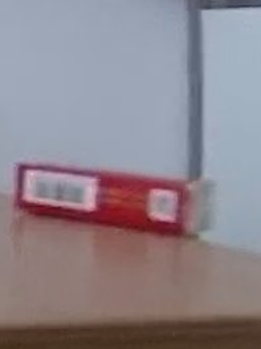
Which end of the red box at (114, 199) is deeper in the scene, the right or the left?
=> the left end
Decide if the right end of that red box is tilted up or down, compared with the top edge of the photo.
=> down
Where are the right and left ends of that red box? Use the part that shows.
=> (211, 214) and (15, 186)
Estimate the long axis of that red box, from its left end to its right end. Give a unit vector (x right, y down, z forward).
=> (0.94, 0.09, -0.32)
